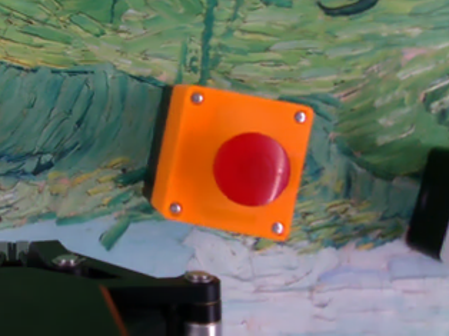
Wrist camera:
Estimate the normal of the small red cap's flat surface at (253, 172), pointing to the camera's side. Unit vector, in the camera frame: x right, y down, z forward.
[0.31, 0.13, -0.94]

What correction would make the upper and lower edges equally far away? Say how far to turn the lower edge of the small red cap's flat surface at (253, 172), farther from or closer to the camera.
turn it closer to the camera by 8 degrees

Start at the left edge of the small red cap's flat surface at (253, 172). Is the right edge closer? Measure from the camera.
no

